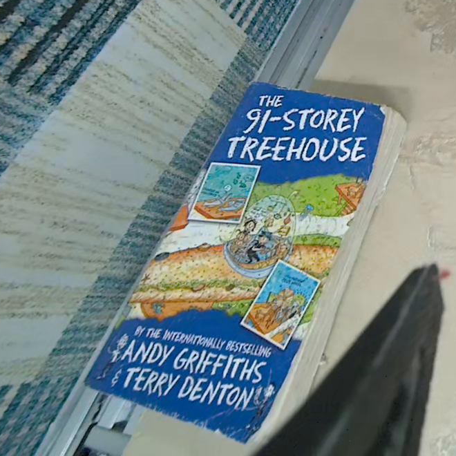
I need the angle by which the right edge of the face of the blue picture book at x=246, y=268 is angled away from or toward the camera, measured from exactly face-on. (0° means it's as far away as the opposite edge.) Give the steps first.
Normal (right, down, forward): x=-0.57, y=-0.25, z=-0.79
Result: 34 degrees toward.

